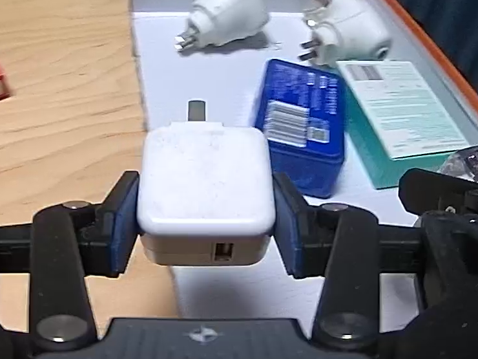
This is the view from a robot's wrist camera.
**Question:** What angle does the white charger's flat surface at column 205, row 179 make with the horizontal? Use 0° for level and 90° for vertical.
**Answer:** 10°

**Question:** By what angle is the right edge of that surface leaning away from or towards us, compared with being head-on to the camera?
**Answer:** 0°

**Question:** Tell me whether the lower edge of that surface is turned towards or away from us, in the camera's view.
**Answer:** Towards

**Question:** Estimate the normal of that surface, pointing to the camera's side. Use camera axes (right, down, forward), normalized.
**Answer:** [0.06, -0.54, -0.84]

